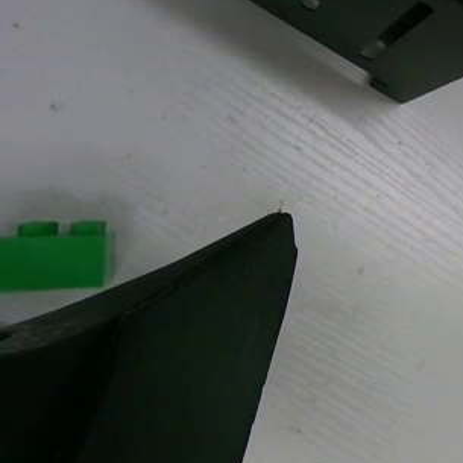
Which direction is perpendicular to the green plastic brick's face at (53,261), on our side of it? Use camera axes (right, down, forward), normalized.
[0.07, 0.05, -1.00]
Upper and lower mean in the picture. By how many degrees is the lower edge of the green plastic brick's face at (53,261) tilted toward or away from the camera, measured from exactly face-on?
5° away
